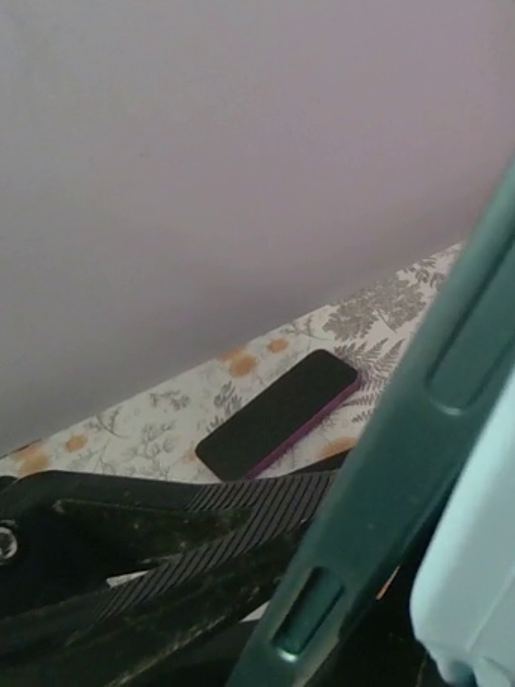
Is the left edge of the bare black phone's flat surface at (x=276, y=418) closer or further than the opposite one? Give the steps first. Normal (right, down, forward): x=-0.41, y=-0.70, z=-0.59
Result: further
